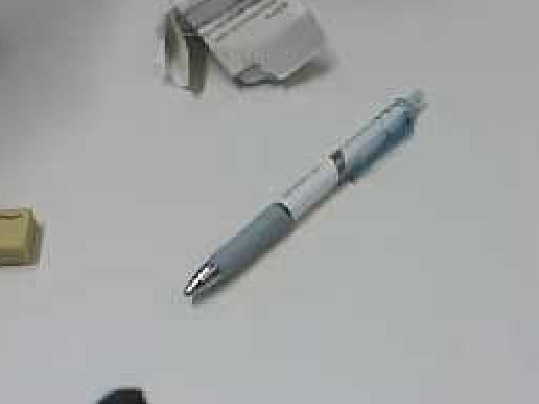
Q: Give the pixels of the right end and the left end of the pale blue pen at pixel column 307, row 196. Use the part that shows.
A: column 425, row 97 and column 186, row 295
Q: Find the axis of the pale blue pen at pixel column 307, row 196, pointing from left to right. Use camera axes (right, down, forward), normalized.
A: (0.70, -0.58, 0.42)
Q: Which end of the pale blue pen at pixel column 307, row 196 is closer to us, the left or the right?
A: left
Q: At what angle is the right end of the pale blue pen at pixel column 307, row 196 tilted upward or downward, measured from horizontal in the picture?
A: up by 40 degrees
